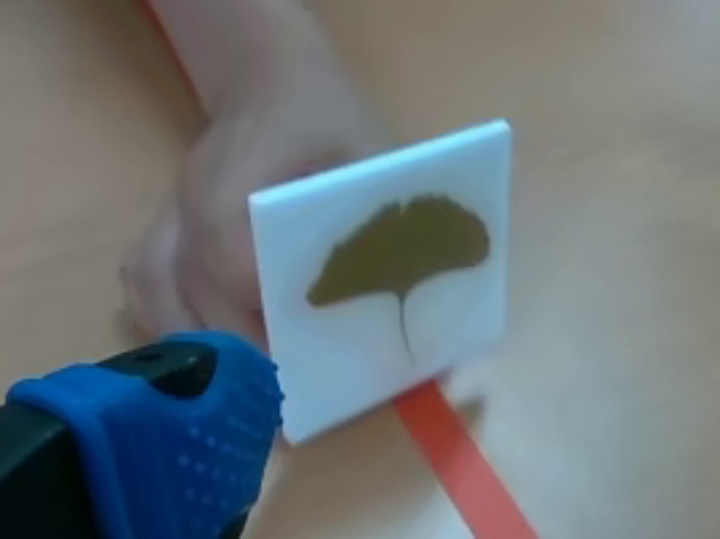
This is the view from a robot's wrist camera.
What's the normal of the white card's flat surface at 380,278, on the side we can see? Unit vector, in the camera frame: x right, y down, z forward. (0.49, 0.58, -0.65)
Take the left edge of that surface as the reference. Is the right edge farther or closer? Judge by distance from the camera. Farther.
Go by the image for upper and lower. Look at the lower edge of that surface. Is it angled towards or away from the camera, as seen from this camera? Away from the camera.
